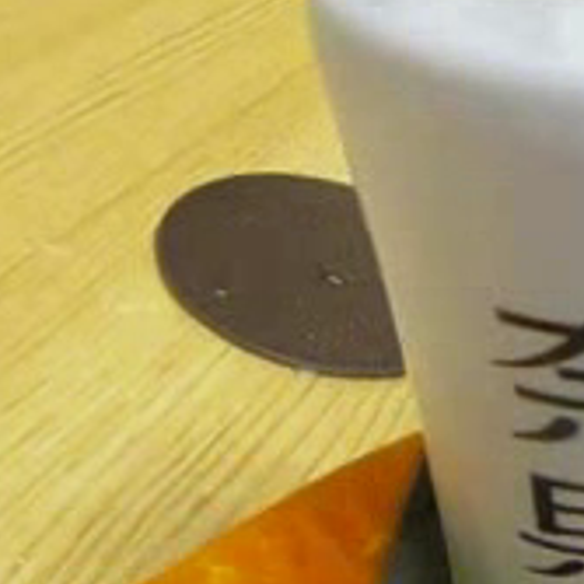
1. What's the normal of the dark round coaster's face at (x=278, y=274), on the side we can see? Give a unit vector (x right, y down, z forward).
[0.20, -0.70, -0.69]
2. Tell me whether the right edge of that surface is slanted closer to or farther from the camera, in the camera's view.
farther from the camera
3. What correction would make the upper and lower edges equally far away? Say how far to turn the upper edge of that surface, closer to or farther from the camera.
turn it 46 degrees closer to the camera
